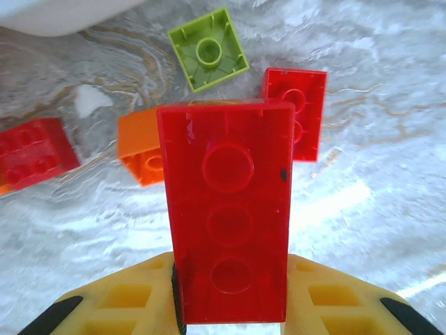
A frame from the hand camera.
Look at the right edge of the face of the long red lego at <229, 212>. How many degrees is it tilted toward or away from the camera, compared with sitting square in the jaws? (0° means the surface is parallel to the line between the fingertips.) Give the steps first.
Normal (right, down, forward): [-0.01, 0.26, -0.96]
Line between the fingertips: [1.00, 0.00, -0.03]
Result: away by 1°

